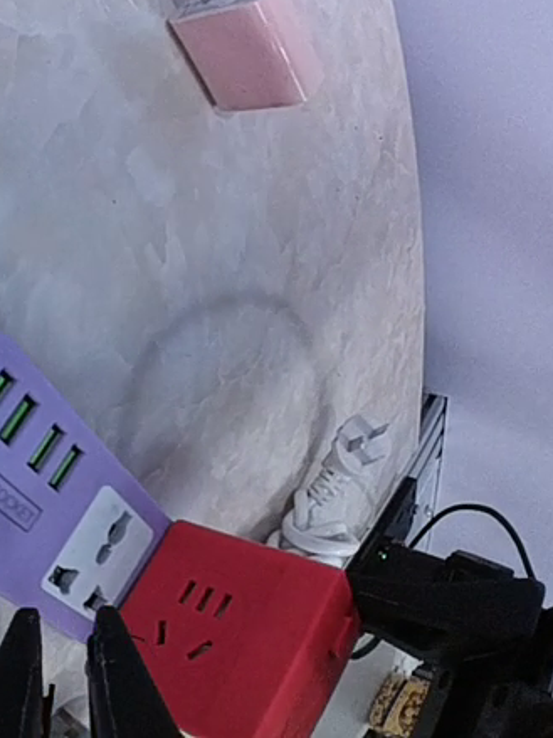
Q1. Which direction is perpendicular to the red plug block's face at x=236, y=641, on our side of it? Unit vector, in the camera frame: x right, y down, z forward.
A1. (-0.30, -0.64, -0.71)

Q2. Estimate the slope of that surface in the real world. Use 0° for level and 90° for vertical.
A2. 88 degrees

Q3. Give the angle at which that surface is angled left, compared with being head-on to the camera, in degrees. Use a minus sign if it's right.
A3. 19

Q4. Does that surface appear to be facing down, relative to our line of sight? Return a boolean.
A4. false

